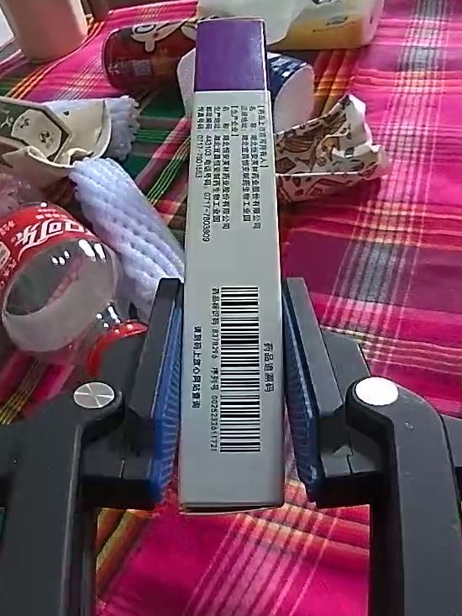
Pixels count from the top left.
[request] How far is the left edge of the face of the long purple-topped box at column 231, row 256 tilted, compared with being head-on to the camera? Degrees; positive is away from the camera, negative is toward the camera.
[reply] 0
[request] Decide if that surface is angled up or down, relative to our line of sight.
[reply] up
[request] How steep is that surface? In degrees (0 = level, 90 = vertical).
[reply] 21 degrees
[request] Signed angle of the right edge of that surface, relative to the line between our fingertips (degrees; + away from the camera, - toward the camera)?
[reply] -1
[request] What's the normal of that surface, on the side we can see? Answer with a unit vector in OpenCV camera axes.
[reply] (0.00, -0.31, -0.95)
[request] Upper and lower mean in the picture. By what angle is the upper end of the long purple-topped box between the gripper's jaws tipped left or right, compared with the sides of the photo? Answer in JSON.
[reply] {"direction": "none", "degrees": 0}
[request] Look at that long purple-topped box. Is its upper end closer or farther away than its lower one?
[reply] farther away
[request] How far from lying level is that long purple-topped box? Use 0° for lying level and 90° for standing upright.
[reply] 16 degrees
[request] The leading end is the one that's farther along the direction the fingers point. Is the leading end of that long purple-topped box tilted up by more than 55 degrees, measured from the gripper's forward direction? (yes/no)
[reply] no
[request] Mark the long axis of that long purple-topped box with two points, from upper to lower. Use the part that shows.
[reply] column 233, row 18 and column 231, row 511
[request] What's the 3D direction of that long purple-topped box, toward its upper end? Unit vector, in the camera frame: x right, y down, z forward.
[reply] (0.01, -0.95, 0.31)
